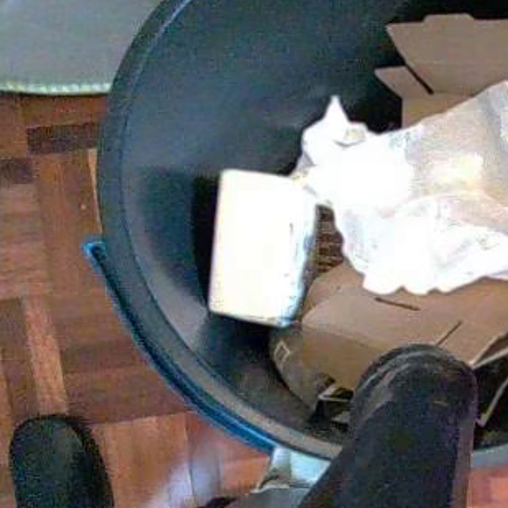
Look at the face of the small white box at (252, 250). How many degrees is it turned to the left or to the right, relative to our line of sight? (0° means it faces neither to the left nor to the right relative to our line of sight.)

to the left by 6°

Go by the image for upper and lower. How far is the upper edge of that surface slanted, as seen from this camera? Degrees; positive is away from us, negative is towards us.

1

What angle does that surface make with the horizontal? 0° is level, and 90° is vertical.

11°

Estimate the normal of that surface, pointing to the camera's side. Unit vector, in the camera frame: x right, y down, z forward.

(-0.10, -0.01, -0.99)

